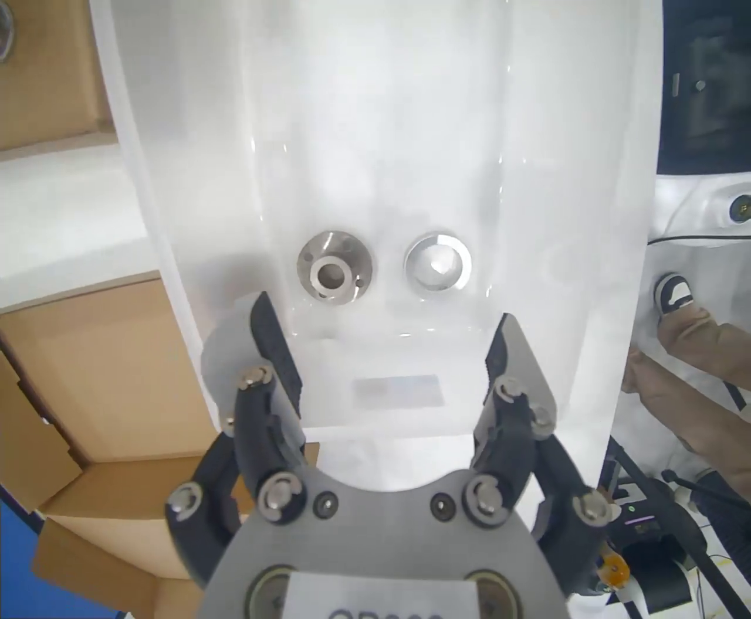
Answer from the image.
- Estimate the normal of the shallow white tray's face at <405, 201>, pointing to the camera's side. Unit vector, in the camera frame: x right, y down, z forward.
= [0.00, 0.41, -0.91]
